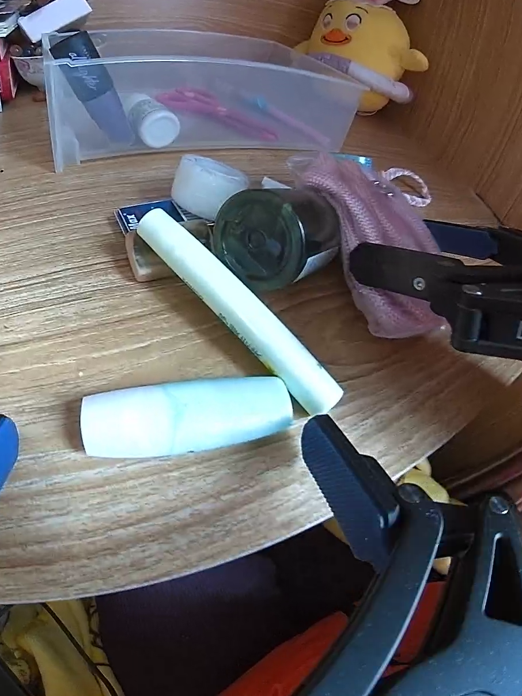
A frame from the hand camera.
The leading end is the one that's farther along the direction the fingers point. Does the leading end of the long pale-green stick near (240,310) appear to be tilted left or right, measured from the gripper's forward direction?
left
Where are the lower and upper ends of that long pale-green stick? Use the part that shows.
(332,408) and (144,216)
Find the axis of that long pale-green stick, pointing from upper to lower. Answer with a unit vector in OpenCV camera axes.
[0.69, 0.72, -0.05]
